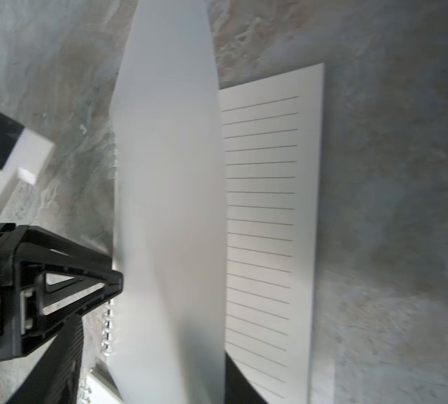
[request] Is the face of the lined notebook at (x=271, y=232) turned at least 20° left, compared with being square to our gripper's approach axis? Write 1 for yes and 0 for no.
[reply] 1
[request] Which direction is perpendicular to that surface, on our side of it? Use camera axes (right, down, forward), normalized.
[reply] [-0.25, -0.01, -0.97]
